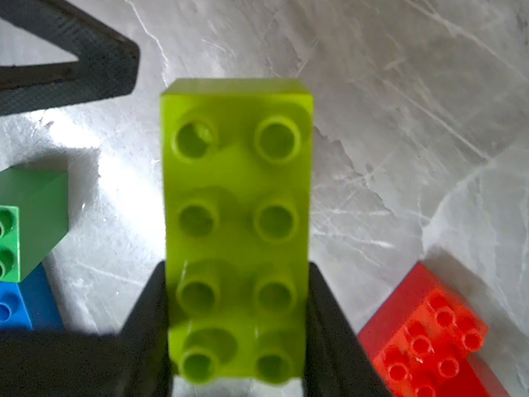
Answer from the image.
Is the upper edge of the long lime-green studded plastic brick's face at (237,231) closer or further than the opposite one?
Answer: Closer.
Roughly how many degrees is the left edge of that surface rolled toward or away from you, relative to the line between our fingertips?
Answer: Away by 1°.
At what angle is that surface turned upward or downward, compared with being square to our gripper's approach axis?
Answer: Up by 19°.
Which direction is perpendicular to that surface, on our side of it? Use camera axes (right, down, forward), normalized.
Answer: (0.04, 0.42, -0.91)
